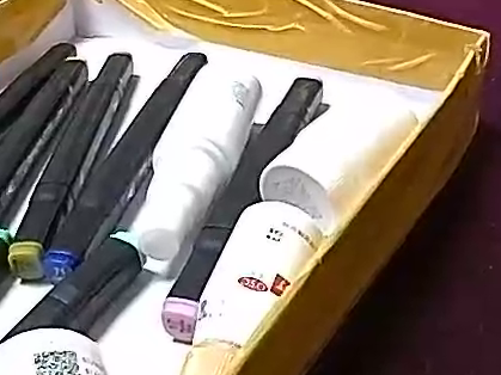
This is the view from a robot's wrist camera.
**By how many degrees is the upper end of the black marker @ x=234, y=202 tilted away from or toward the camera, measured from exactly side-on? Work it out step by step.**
Ends: upper x=309, y=75; lower x=161, y=332
Axis, lower to upper (right, down, forward): x=0.33, y=-0.59, z=0.74
Result: Away from the camera by 48°.

